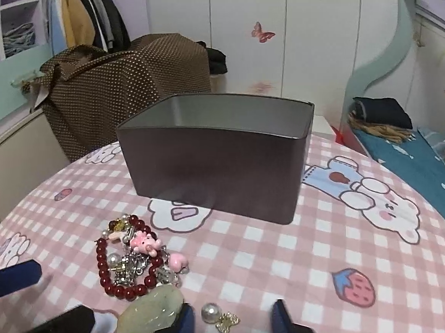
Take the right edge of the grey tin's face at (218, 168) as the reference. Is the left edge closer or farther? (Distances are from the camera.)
farther
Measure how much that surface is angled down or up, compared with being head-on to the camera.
down by 33°
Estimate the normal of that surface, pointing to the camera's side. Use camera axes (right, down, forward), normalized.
[-0.37, 0.50, -0.78]
